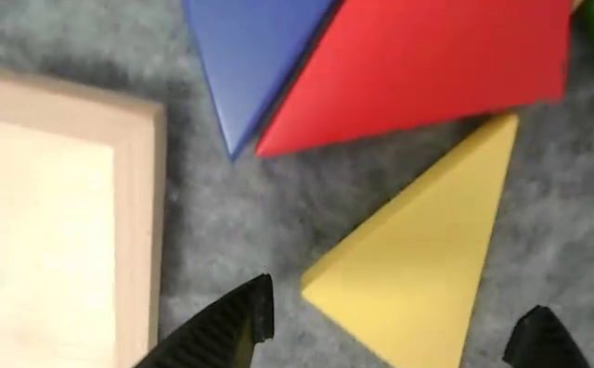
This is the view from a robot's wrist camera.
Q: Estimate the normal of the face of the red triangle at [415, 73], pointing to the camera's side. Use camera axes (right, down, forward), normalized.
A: [-0.04, 0.41, -0.91]
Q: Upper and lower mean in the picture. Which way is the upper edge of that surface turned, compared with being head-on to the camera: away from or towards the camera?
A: Towards.
